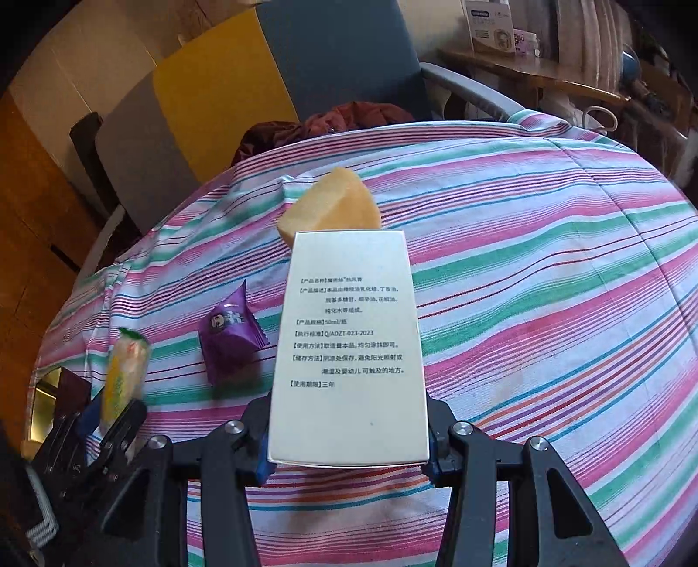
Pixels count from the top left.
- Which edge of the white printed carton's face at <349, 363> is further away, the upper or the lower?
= Upper
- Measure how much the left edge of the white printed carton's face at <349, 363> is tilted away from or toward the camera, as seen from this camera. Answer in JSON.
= {"direction": "away", "degrees": 2}
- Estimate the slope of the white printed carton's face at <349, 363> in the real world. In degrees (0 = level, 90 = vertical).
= 12°
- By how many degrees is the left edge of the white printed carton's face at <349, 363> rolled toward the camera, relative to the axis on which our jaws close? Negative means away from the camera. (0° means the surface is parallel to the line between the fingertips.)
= -3
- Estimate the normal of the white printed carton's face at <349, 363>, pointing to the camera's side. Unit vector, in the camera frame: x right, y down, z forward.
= x=-0.04, y=-0.58, z=-0.81
